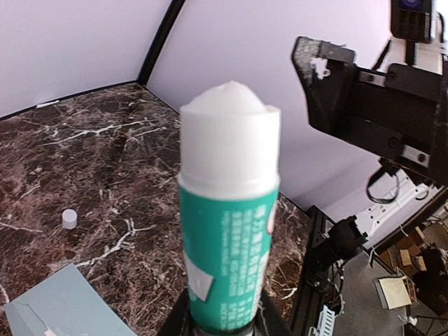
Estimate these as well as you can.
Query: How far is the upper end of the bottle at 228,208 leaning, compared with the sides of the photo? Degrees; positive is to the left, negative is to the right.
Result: -4
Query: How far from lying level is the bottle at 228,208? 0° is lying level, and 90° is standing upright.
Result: 58°.
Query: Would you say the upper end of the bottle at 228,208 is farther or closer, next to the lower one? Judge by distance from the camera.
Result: Closer.
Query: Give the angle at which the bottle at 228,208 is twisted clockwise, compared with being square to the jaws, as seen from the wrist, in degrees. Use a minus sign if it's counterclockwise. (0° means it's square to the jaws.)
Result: 4
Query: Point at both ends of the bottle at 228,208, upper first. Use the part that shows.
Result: 236,81 and 218,335
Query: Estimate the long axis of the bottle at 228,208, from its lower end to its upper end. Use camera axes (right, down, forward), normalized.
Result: [0.05, -0.94, -0.33]
